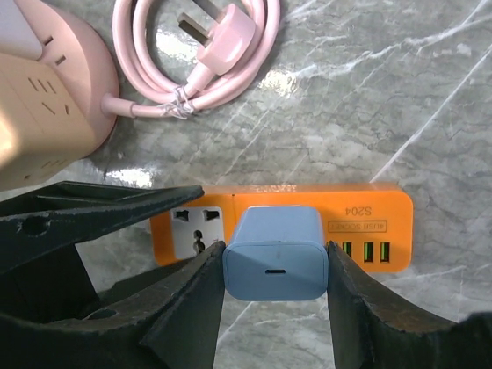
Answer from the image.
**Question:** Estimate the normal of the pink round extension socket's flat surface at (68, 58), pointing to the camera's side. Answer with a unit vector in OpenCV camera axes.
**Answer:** x=-0.21, y=0.12, z=-0.97

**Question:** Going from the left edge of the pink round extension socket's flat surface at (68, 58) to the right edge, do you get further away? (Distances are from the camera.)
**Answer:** Nope

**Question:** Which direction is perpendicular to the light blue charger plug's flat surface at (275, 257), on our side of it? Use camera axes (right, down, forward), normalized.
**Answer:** x=-0.16, y=0.25, z=-0.96

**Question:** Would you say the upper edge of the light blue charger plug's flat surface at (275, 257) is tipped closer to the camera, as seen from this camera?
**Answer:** Yep

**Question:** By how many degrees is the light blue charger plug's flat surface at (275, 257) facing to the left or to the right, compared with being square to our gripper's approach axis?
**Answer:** 2 degrees left

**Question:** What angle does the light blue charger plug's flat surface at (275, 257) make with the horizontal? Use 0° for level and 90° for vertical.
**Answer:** 8 degrees

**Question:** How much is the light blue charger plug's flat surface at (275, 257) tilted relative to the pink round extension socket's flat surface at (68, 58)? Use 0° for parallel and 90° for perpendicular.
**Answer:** 8 degrees

